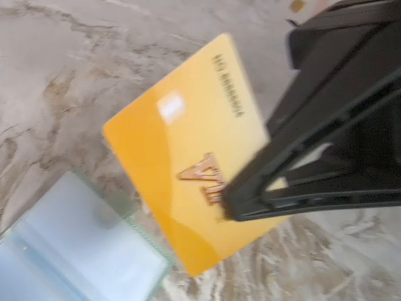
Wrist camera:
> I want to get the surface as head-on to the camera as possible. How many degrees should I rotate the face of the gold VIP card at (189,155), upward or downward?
Turn it upward by 16 degrees.
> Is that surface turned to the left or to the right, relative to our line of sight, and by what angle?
To the right by 26 degrees.
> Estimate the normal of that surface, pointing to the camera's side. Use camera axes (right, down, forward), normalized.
[0.45, 0.24, -0.86]
